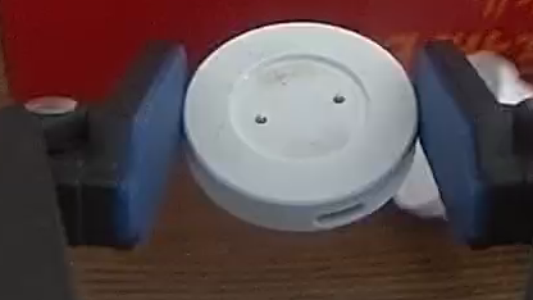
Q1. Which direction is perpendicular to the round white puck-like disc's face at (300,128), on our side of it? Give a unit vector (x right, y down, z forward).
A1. x=-0.05, y=-0.46, z=-0.89

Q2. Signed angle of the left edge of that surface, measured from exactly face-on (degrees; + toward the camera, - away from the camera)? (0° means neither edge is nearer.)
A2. -1

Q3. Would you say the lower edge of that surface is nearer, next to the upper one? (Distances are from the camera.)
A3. yes

